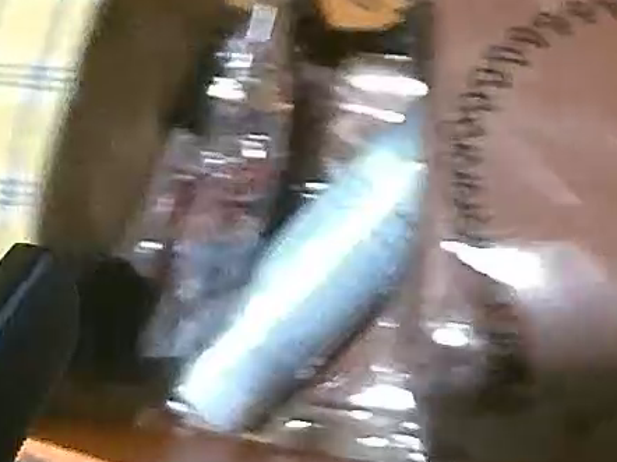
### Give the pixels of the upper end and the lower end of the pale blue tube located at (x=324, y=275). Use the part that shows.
(x=440, y=108) and (x=207, y=439)

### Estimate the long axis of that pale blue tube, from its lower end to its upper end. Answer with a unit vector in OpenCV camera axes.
(0.58, -0.82, 0.03)

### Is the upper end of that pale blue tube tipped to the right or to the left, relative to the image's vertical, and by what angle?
35° right

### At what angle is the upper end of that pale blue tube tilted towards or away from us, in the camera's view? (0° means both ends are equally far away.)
0°

